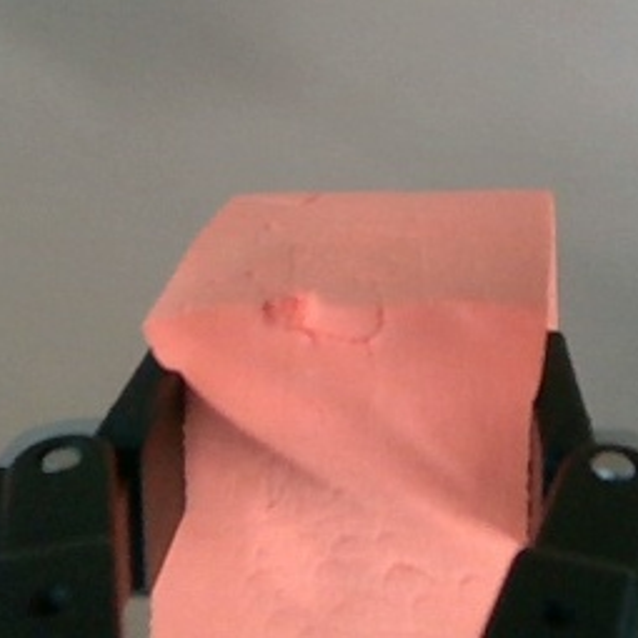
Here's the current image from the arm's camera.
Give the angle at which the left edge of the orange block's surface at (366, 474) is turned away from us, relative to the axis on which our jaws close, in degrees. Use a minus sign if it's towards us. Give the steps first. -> Normal (right, down, forward): (-0.19, 0.28, -0.94)
Line between the fingertips: (0.99, 0.00, -0.11)
Result: 5
